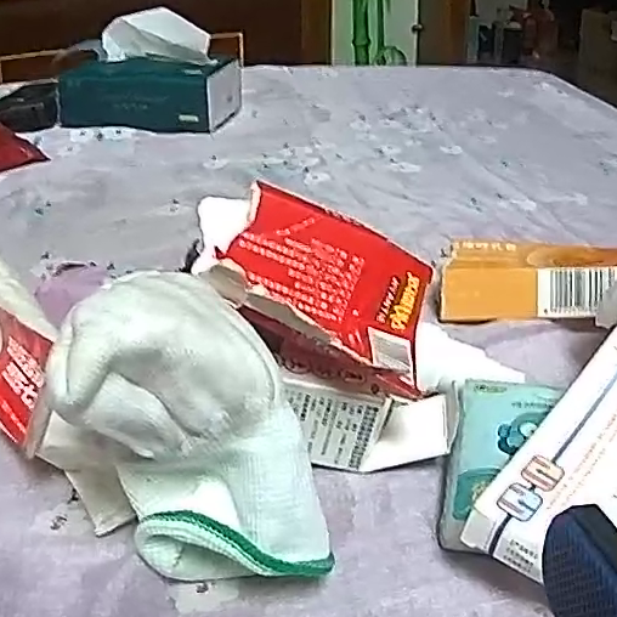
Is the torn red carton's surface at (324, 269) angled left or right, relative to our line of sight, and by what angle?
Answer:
Right by 15°.
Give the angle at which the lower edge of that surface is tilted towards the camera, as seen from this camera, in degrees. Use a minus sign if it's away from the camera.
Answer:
3
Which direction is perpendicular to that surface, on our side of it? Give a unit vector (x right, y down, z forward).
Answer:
[0.24, 0.00, -0.97]
